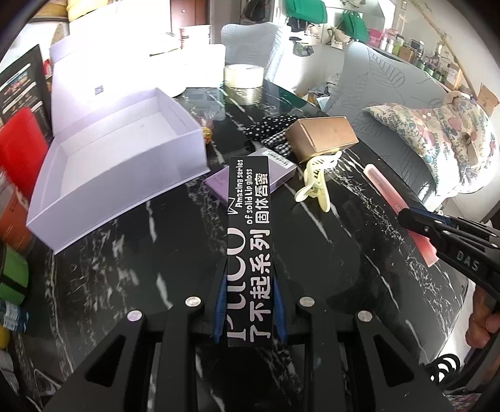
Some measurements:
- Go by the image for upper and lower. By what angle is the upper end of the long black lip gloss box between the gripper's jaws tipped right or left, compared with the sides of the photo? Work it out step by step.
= Ends: upper x=246, y=156; lower x=250, y=347
Result: left by 1°
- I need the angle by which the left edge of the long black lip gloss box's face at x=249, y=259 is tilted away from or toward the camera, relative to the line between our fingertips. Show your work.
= Normal (right, down, forward): (-0.01, -0.33, -0.94)
Line between the fingertips: (1.00, 0.01, 0.02)
Result: away from the camera by 2°
